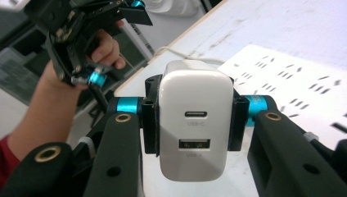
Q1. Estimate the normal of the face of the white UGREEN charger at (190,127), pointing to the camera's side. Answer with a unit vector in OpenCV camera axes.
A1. x=-0.02, y=0.26, z=-0.96

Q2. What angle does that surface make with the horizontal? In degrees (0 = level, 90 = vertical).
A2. 69 deg

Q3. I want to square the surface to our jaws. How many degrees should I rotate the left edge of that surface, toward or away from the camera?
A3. turn it 2 deg toward the camera

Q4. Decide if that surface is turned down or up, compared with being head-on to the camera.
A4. down

